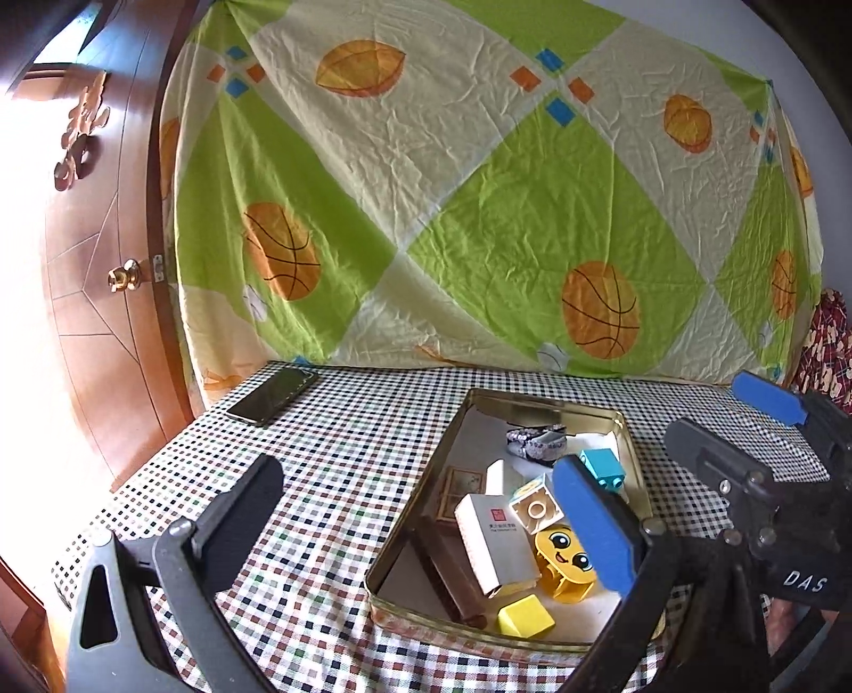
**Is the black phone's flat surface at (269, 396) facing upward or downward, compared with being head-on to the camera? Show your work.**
Normal (right, down, forward): [0.02, -0.93, -0.37]
Result: Upward

